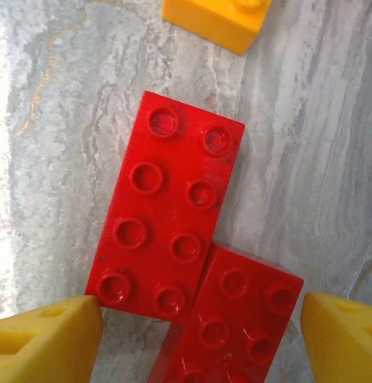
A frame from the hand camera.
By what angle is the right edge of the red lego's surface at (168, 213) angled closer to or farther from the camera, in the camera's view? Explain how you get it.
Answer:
Normal (right, down, forward): [0.06, 0.04, -1.00]
Result: 0°
